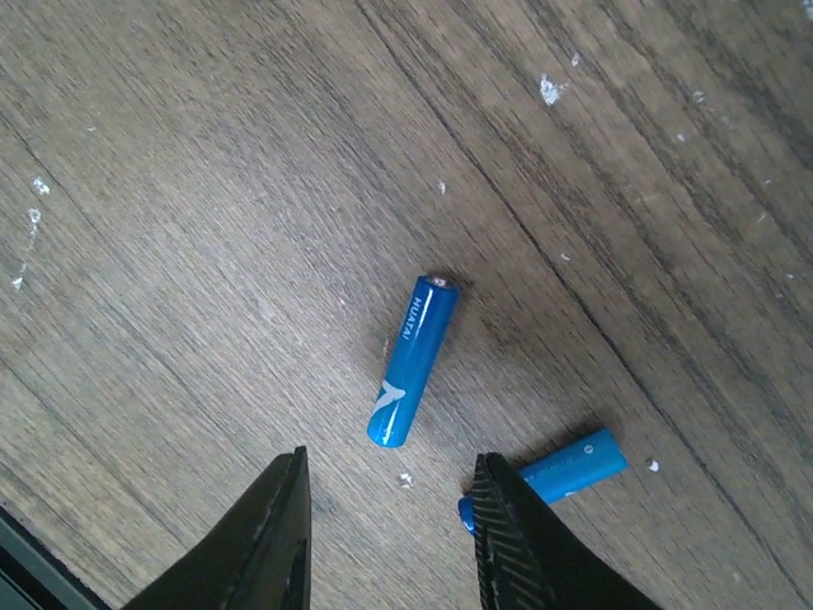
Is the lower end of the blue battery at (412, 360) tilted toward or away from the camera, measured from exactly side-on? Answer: away
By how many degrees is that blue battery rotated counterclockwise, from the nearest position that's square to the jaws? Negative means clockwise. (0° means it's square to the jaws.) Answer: -18
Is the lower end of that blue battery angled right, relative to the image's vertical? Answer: no
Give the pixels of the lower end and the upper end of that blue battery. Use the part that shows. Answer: (383, 446) and (441, 277)
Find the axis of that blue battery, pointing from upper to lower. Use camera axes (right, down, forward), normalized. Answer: (-0.31, 0.92, 0.22)
